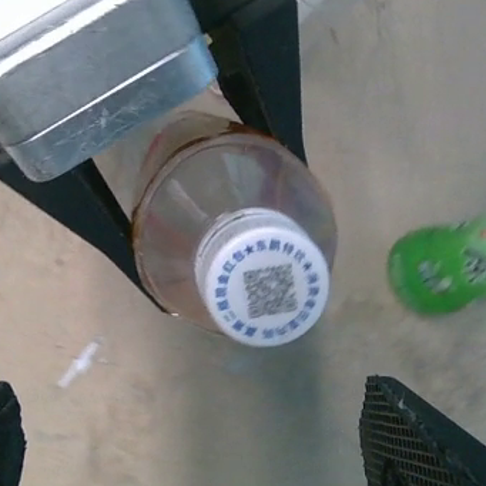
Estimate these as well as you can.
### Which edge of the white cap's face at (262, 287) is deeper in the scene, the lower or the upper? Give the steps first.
Normal (right, down, forward): (0.17, 0.27, -0.95)
Result: The lower edge.

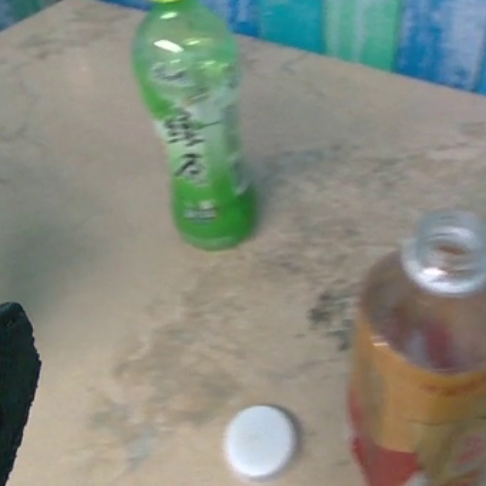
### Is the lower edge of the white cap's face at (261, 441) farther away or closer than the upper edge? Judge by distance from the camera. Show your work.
Normal (right, down, forward): (-0.13, -0.65, -0.75)
Result: Closer.

